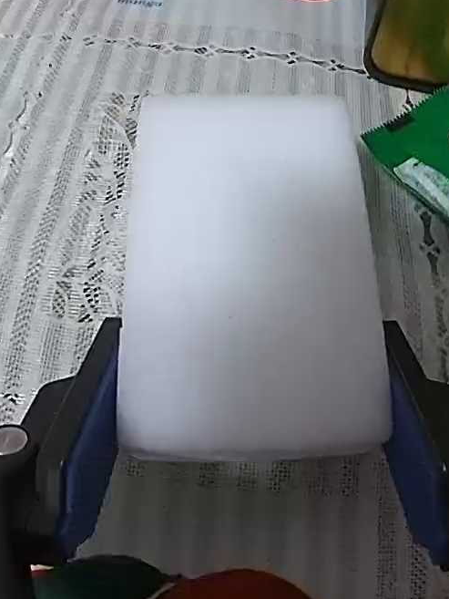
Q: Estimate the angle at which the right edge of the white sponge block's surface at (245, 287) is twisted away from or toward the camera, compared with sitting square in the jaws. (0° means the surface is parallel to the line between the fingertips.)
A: 3 degrees away from the camera.
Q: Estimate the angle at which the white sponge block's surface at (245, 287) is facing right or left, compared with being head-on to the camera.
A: 3 degrees right.
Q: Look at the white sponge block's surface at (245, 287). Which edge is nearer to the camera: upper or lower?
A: The lower edge.
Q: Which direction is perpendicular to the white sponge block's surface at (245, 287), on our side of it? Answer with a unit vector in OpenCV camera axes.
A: [0.02, -0.32, -0.95]
